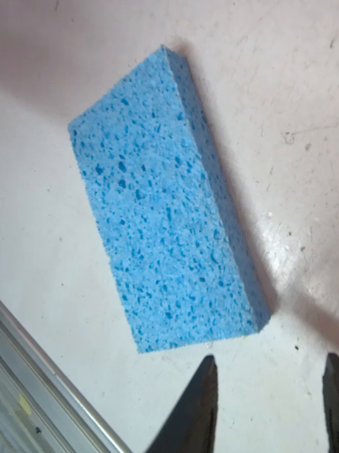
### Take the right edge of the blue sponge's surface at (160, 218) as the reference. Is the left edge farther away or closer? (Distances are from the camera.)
Farther away.

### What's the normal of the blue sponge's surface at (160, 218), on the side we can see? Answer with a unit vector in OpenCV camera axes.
[-0.68, 0.17, -0.72]

